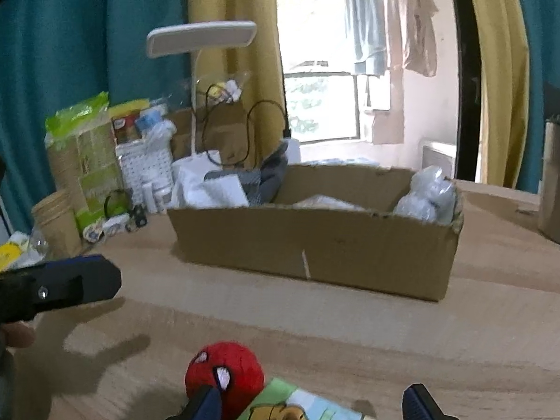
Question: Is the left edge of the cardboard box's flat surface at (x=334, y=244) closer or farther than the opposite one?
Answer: farther

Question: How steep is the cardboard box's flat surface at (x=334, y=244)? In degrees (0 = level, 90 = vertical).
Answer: 82 deg

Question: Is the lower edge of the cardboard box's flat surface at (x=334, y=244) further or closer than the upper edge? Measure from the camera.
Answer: further

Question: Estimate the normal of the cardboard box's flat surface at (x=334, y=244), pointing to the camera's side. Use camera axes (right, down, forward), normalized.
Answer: (-0.43, 0.50, -0.75)

